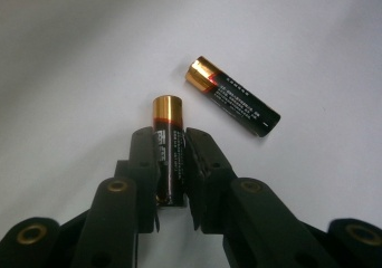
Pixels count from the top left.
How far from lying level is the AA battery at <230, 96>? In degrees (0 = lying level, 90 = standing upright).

2 degrees

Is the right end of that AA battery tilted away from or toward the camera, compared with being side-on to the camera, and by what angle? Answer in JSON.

{"direction": "none", "degrees": 0}

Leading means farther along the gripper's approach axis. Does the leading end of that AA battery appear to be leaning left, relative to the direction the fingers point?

yes

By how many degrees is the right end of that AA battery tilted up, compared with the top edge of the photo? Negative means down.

-38

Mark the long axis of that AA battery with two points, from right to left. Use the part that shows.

<271, 129> and <191, 65>

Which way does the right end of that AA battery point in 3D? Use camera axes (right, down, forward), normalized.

[0.76, 0.65, -0.02]

